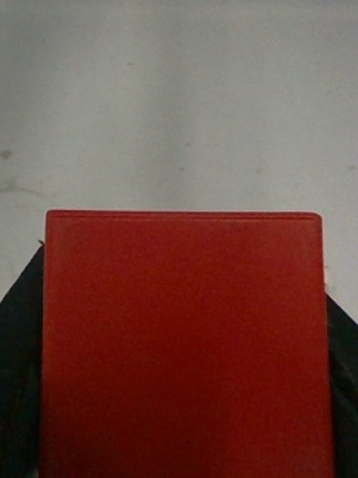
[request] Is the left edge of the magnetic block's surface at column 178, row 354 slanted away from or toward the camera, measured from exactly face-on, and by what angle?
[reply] 4° toward the camera
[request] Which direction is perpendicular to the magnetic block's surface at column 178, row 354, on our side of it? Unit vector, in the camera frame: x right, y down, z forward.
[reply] [0.08, 0.03, -1.00]
